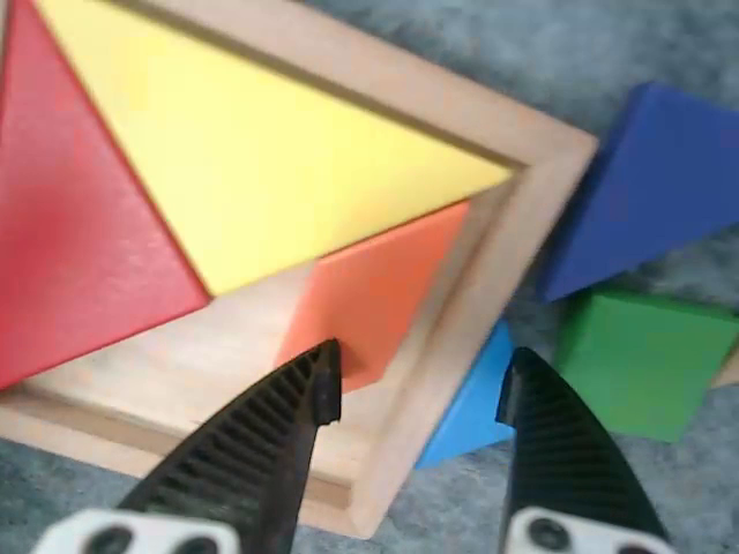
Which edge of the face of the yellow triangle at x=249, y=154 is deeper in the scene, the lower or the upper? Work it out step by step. Normal (right, down, forward): [-0.04, 0.39, -0.92]
Result: Lower
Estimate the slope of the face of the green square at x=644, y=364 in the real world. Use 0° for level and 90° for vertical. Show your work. Normal (right, down, forward): [-0.03, 0.39, -0.92]
Up: [-0.02, 0.48, -0.88]
Result: 6°
